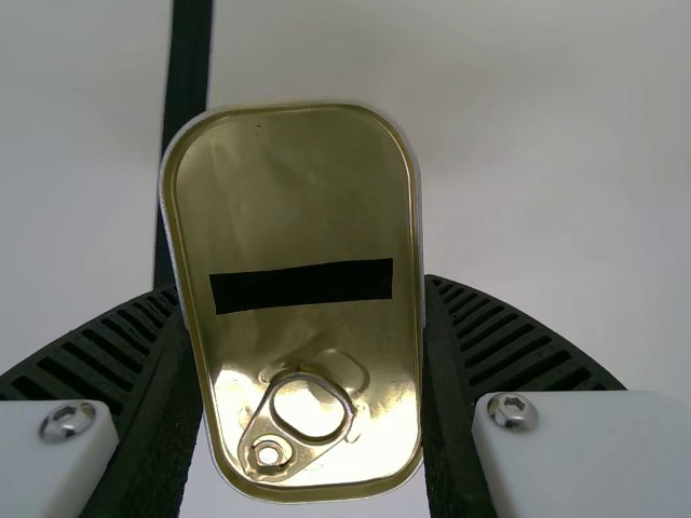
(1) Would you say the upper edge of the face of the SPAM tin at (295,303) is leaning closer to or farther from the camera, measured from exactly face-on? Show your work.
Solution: Normal (right, down, forward): (0.03, 0.17, -0.98)
Result: Closer.
